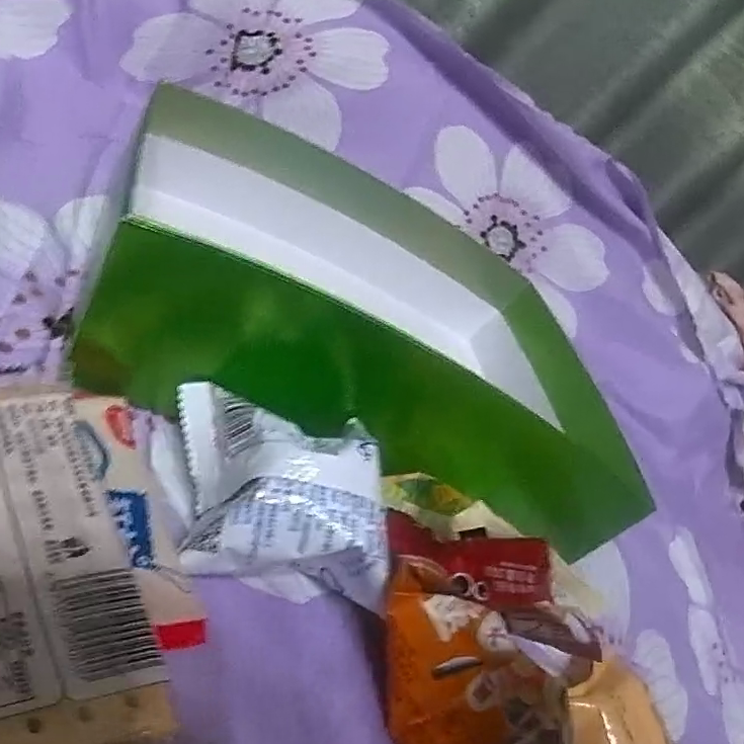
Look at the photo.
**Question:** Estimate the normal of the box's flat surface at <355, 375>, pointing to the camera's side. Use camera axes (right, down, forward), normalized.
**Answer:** x=0.16, y=0.64, z=-0.75

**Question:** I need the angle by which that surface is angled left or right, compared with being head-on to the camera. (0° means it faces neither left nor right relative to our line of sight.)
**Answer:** right by 11 deg

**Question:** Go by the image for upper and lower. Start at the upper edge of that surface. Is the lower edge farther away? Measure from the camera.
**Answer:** yes

